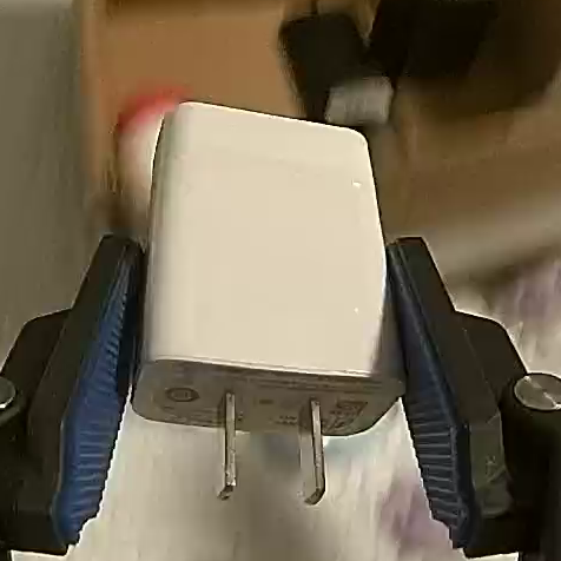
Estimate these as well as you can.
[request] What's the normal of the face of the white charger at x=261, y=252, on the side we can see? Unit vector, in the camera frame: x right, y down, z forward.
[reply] (0.23, -0.51, -0.83)
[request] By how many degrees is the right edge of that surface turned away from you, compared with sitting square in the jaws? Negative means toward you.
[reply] 11
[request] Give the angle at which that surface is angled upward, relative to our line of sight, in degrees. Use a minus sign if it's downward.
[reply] 34
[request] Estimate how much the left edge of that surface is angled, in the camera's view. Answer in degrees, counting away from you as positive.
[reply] -15
